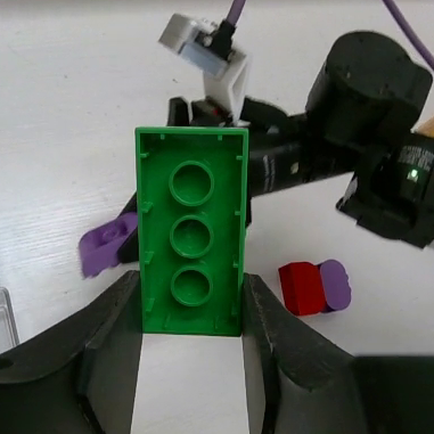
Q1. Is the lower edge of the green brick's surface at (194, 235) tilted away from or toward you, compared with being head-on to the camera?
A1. away

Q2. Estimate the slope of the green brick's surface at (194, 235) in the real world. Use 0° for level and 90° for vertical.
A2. 36°

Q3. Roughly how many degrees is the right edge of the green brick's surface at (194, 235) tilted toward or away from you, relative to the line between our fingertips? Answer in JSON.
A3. {"direction": "none", "degrees": 0}

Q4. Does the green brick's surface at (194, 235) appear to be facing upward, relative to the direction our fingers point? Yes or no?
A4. yes

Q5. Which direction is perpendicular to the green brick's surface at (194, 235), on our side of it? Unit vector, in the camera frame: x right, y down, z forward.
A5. [0.01, 0.19, -0.98]

